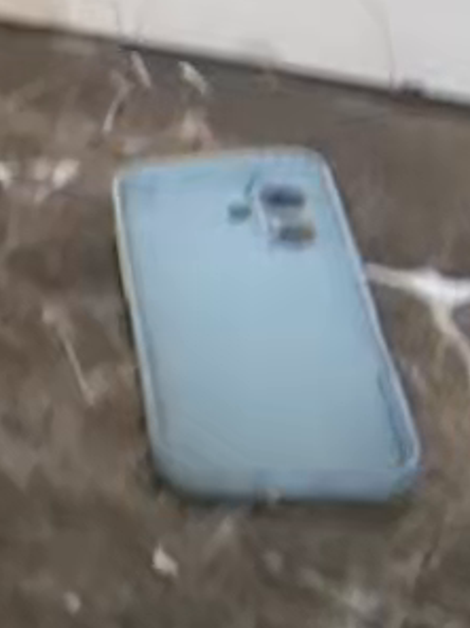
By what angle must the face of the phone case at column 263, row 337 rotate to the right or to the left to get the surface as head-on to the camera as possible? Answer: turn it left by 4°
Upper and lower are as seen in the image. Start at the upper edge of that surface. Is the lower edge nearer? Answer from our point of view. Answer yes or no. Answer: yes
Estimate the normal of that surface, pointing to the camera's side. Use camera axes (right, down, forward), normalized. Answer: x=0.04, y=-0.73, z=-0.69
